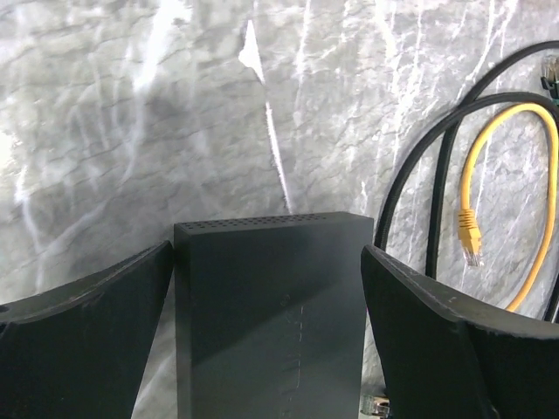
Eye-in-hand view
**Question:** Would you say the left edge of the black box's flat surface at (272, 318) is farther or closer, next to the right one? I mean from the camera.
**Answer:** Closer.

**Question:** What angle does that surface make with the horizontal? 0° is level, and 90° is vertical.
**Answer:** 1 degree.

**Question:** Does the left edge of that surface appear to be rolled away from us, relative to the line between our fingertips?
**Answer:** No.

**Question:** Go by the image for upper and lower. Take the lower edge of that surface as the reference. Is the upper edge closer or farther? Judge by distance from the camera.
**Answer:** Closer.

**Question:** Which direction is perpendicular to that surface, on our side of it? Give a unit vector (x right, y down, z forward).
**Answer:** x=0.49, y=0.14, z=-0.86

